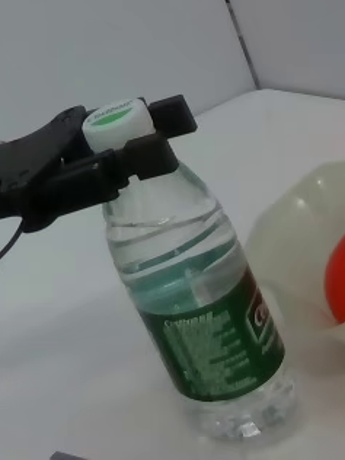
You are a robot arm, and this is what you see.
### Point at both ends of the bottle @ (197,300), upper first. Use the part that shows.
(136,176) and (264,437)

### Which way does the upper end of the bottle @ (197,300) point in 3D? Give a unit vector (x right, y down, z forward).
[-0.40, -0.87, -0.31]

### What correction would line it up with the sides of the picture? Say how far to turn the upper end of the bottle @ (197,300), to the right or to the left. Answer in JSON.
{"turn": "right", "degrees": 26}

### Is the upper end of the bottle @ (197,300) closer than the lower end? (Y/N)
Y

